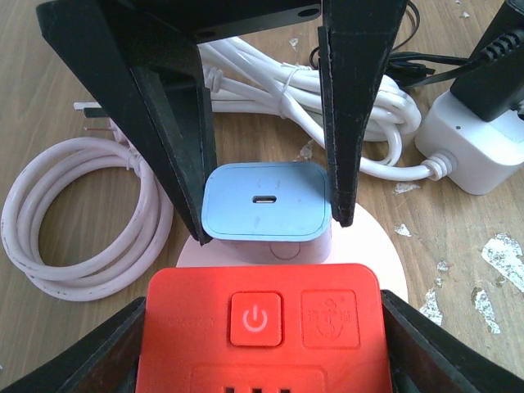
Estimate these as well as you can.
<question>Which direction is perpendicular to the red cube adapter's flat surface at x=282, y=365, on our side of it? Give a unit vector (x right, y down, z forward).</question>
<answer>x=-0.15, y=-0.39, z=-0.91</answer>
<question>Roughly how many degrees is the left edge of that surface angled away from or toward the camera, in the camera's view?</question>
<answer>5 deg away from the camera</answer>
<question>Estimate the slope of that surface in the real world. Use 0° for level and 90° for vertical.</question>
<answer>1 deg</answer>
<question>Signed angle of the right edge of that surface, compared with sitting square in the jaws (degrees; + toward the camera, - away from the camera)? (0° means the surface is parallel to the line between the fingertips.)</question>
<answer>8</answer>
